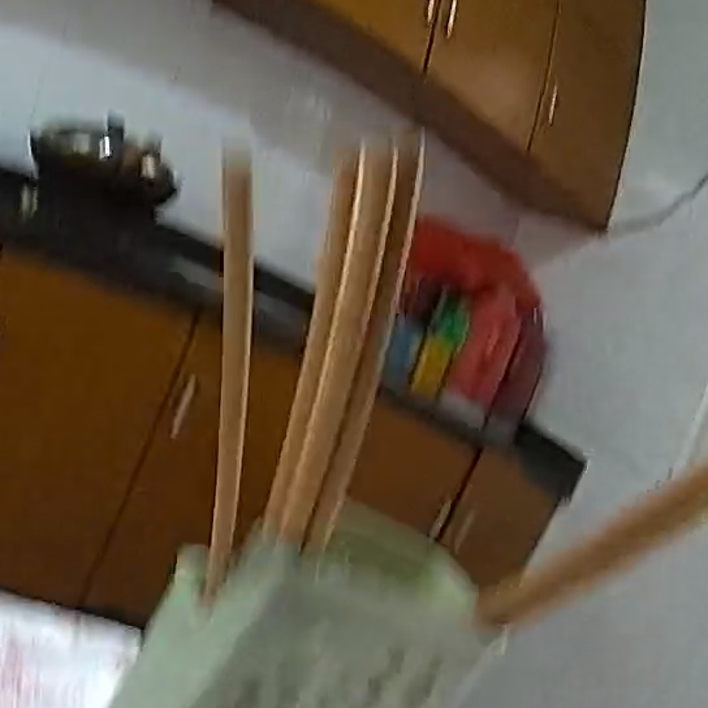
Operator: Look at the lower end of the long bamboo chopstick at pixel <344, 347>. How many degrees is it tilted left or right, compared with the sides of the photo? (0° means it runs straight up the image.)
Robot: 13 degrees left
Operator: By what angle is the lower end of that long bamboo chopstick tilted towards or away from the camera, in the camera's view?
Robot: 22 degrees away
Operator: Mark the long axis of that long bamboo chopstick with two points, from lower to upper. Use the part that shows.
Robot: <286, 542> and <381, 149>
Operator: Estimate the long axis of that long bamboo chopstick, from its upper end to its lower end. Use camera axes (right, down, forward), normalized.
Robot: (-0.29, 0.89, 0.36)
